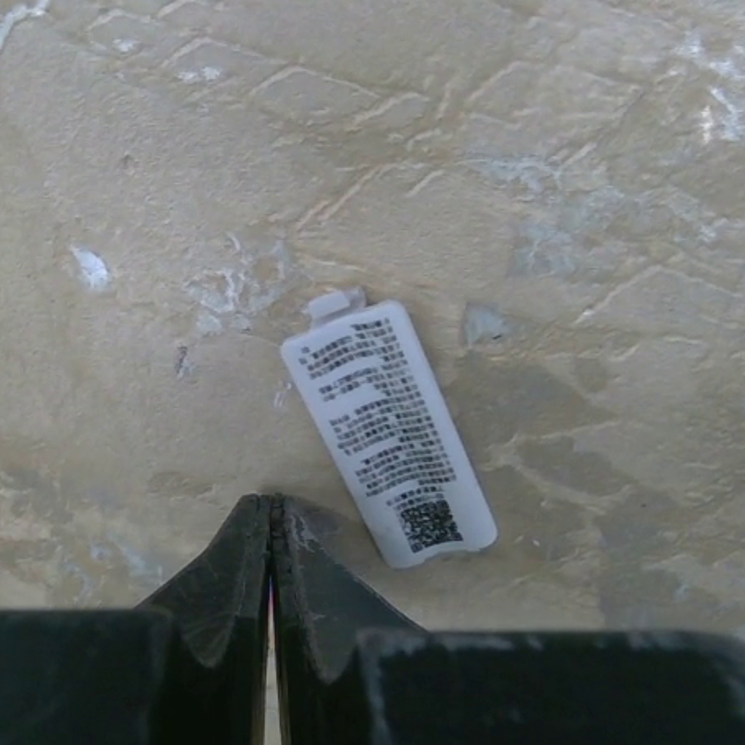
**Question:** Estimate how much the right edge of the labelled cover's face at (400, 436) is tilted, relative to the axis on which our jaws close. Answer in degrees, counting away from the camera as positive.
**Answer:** -11

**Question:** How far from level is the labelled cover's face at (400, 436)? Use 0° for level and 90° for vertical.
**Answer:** 5 degrees

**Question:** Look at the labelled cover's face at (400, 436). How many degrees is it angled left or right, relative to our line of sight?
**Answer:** left by 3 degrees

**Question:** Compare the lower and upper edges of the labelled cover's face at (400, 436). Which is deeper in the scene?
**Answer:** the lower edge

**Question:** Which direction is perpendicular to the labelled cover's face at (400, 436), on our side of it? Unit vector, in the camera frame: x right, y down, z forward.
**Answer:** x=-0.07, y=0.43, z=-0.90

